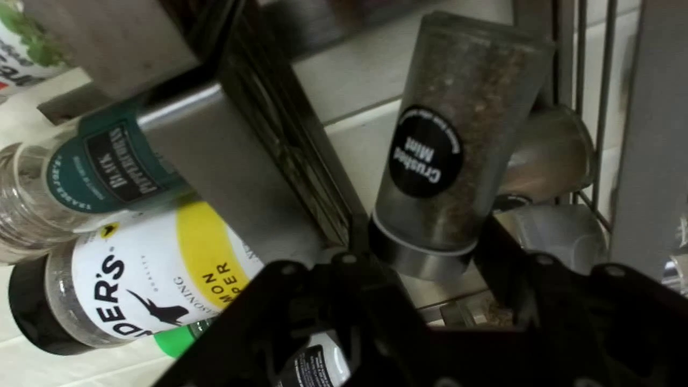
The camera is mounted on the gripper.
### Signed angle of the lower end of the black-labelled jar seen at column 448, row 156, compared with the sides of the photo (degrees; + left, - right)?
18

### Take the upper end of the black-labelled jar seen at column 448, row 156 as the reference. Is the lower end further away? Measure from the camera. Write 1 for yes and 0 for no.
1

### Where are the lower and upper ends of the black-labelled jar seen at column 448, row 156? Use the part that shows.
column 409, row 275 and column 493, row 22

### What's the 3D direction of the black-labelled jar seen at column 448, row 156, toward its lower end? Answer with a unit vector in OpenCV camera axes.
(-0.19, 0.88, 0.44)

